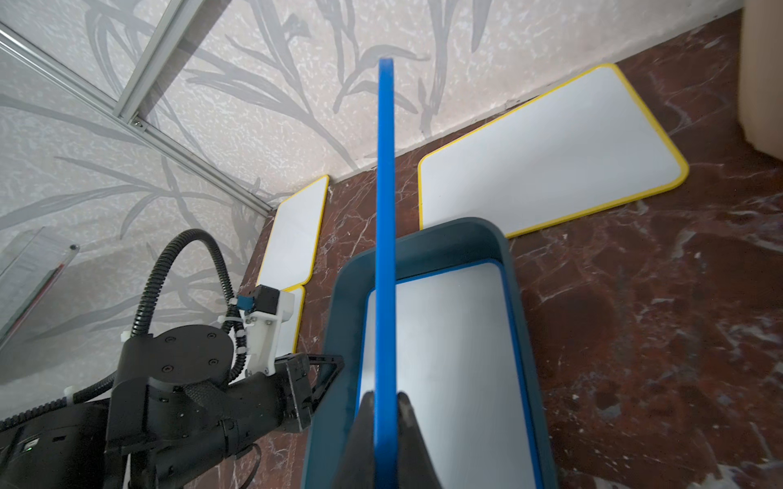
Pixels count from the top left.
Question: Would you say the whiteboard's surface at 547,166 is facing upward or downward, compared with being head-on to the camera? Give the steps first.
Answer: Normal (right, down, forward): (-0.56, -0.45, -0.70)
Result: up

